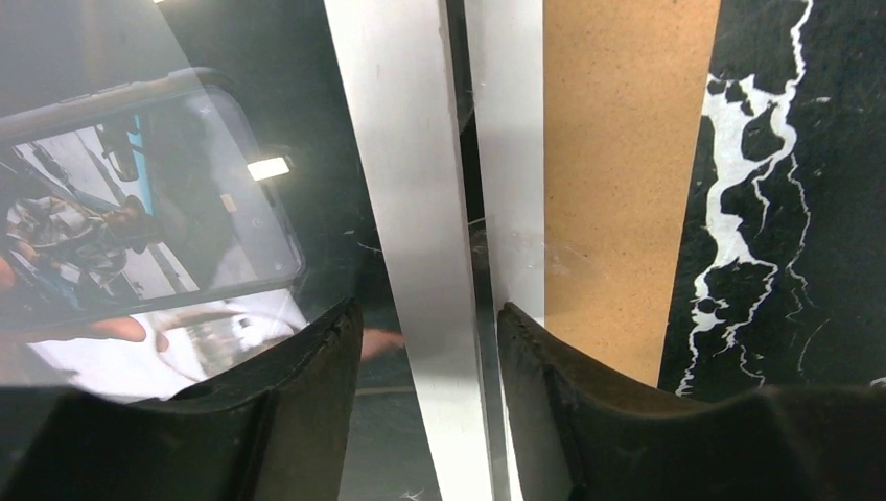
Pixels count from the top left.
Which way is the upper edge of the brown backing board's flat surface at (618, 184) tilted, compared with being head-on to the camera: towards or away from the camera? towards
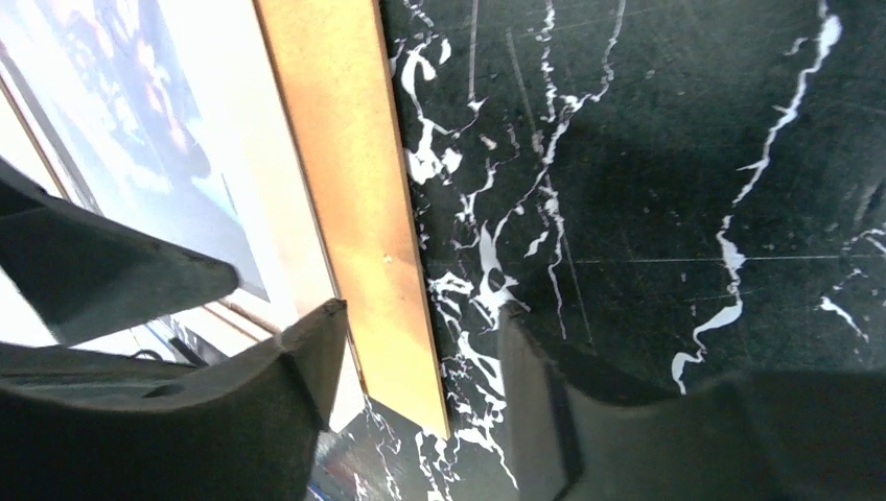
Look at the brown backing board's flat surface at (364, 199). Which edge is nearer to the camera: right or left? right
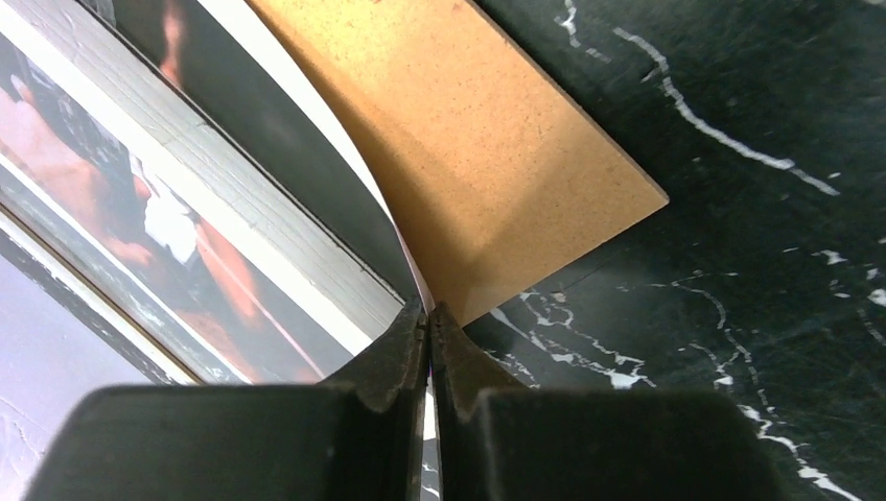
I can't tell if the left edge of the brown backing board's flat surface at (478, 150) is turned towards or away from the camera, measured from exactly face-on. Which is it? away
